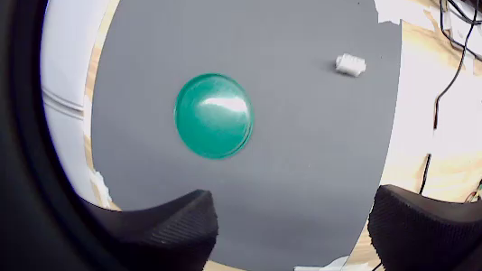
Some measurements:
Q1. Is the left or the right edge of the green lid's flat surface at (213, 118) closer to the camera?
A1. Right

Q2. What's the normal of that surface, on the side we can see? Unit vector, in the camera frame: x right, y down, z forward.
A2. (-0.14, 0.01, -0.99)

